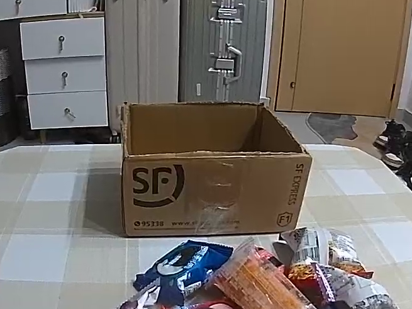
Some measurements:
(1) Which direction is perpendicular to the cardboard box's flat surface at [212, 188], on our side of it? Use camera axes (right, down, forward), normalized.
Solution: (0.18, 0.44, -0.88)
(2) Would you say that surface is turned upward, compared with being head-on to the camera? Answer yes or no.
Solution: No.
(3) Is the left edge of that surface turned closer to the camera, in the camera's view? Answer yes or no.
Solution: Yes.
